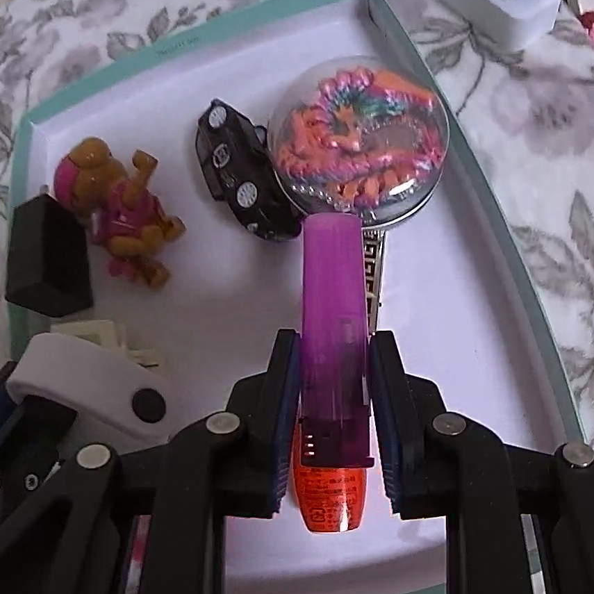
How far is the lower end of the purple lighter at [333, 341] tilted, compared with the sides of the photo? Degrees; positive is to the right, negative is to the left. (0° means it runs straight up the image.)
-1
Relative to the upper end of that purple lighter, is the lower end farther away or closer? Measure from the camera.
Closer.
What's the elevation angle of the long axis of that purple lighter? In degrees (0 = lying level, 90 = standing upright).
5°.
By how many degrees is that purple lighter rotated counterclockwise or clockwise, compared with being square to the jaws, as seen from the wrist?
Clockwise by 1°.
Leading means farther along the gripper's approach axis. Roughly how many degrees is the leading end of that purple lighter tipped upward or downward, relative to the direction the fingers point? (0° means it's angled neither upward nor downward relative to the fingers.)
Upward by 51°.
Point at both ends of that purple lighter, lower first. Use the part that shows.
[332, 468] and [335, 213]
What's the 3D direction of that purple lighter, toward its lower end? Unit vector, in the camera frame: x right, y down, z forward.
x=-0.04, y=0.96, z=-0.26
